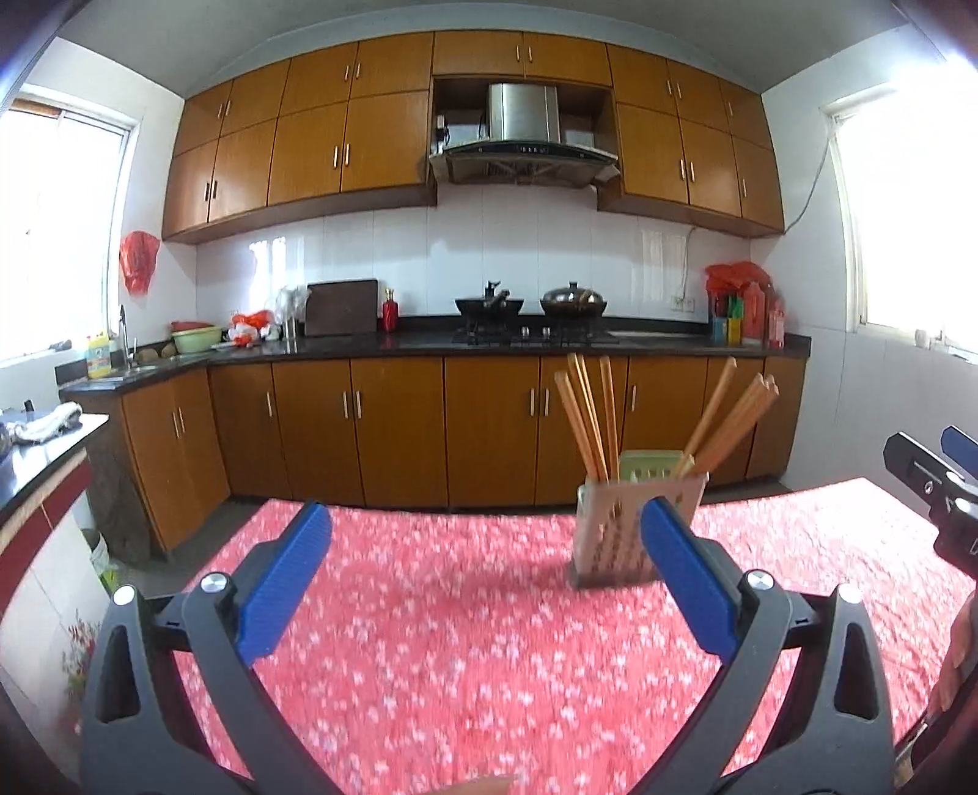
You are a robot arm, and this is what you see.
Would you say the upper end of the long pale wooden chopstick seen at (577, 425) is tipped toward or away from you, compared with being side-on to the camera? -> toward me
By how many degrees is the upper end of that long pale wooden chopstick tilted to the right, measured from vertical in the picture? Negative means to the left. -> -18
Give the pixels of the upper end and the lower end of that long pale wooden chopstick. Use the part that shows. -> (559, 371) and (594, 480)
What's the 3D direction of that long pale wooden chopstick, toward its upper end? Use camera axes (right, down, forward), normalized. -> x=-0.38, y=-0.80, z=-0.47
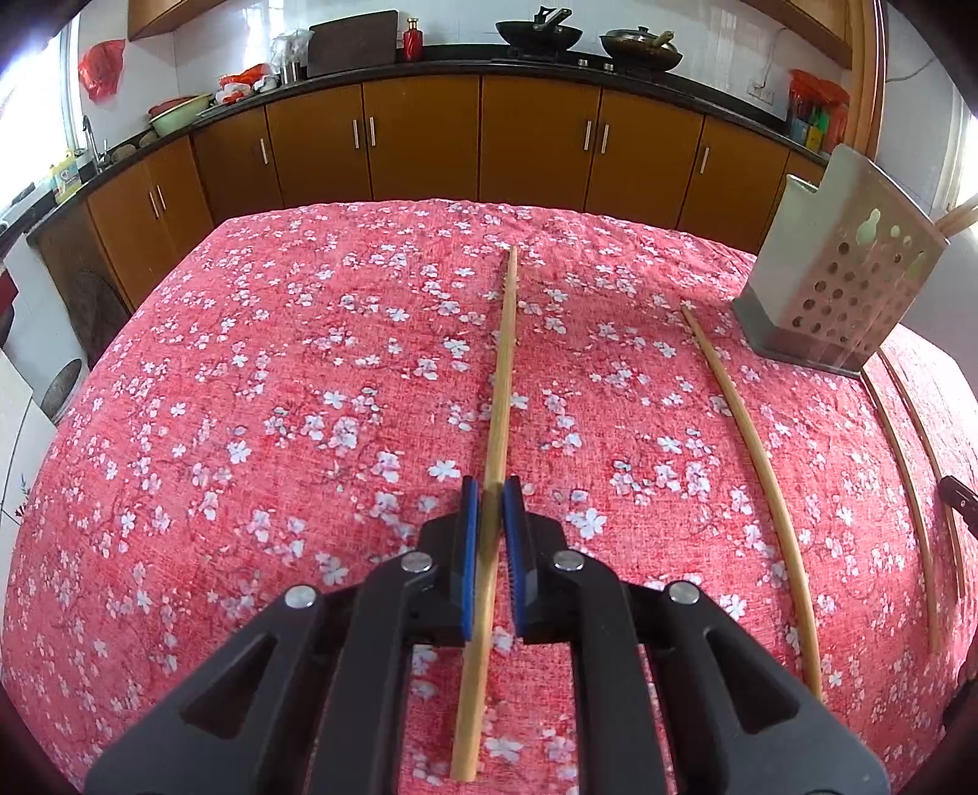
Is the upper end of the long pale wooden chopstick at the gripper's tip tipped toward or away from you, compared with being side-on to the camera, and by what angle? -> away from me by 36 deg
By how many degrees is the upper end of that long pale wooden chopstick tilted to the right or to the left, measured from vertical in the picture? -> to the right by 5 deg
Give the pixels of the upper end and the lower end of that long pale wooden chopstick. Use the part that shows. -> (513, 246) and (463, 782)
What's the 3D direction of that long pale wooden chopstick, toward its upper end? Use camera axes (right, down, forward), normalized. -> x=0.09, y=-0.78, z=0.62
